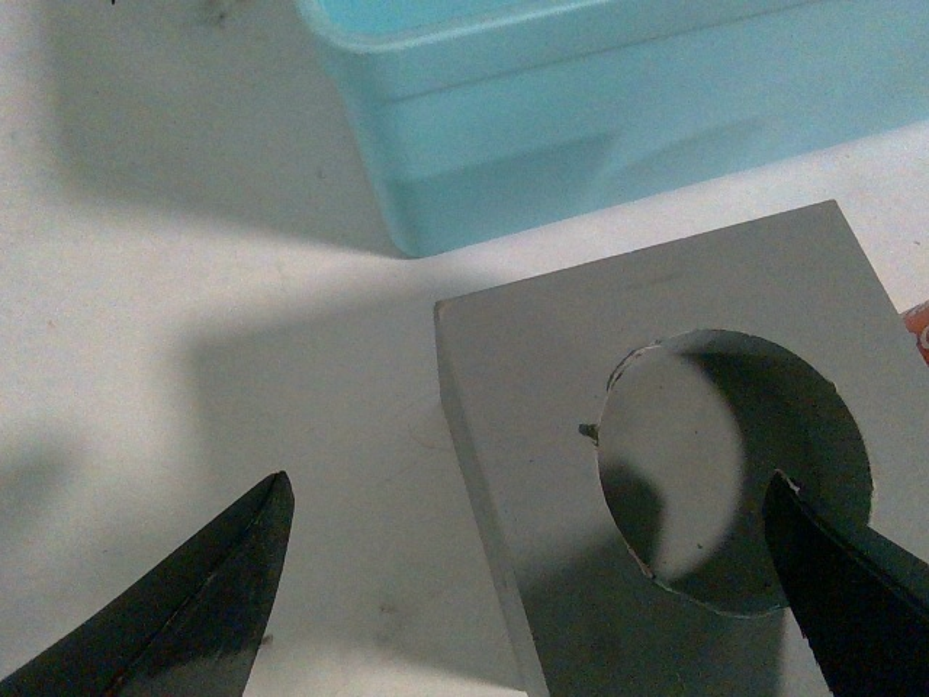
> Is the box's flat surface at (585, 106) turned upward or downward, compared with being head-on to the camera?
downward
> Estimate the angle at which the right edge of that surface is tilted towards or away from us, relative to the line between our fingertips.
away from us by 19°
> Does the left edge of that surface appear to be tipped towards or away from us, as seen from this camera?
towards us
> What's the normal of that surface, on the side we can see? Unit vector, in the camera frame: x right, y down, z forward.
x=0.31, y=0.93, z=-0.21
